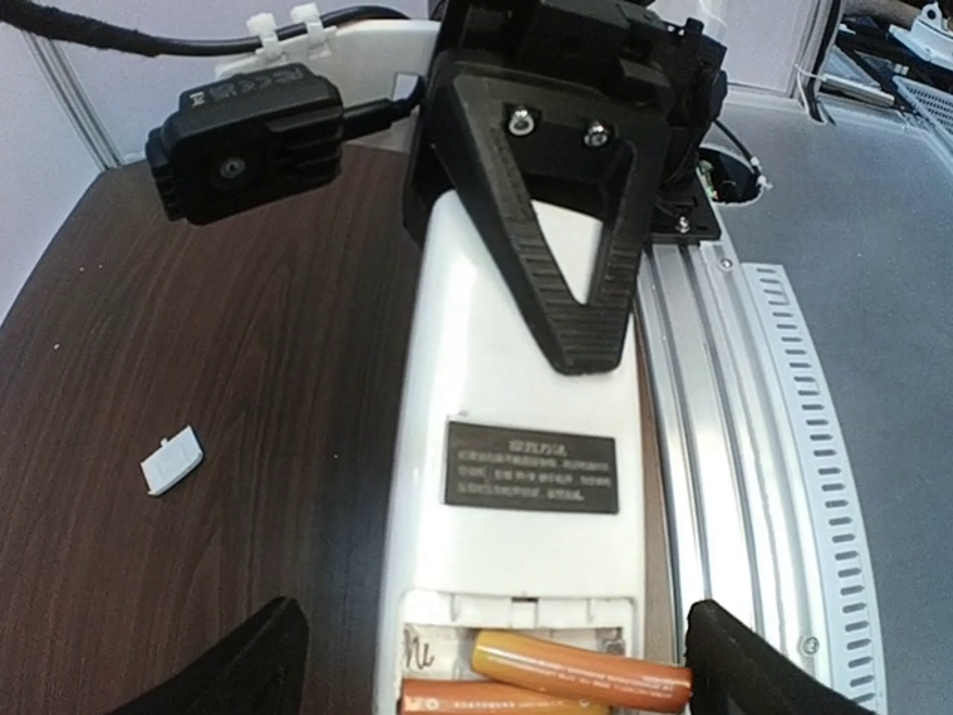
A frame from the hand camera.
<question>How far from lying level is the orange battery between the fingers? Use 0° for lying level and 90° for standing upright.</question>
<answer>8 degrees</answer>
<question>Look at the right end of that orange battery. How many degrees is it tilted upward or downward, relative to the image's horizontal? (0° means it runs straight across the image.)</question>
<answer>11 degrees downward</answer>
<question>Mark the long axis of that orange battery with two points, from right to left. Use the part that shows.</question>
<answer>(691, 690) and (473, 648)</answer>
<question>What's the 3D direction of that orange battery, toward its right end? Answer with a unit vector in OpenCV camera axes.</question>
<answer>[0.96, 0.26, -0.11]</answer>
